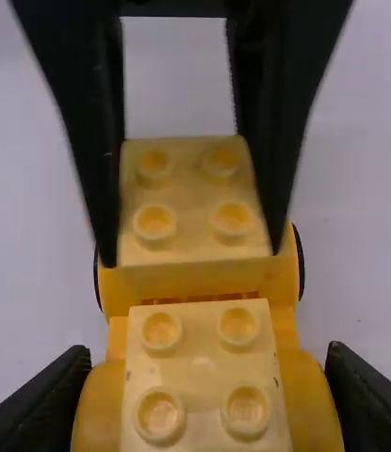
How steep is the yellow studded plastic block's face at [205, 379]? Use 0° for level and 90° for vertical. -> 5 degrees
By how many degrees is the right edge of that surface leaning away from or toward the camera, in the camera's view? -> 1 degree toward the camera
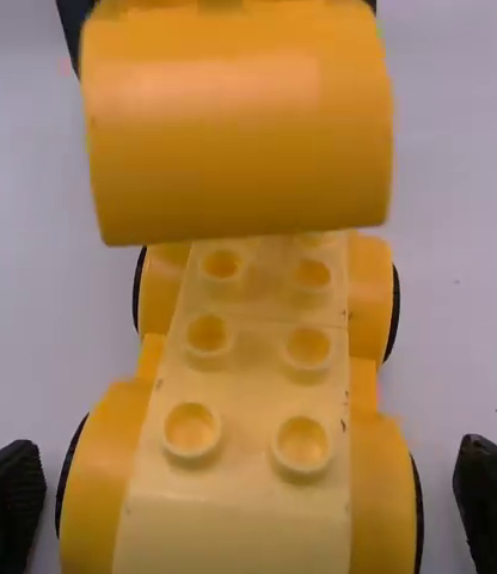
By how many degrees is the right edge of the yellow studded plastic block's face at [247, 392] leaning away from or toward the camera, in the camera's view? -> 4 degrees away from the camera
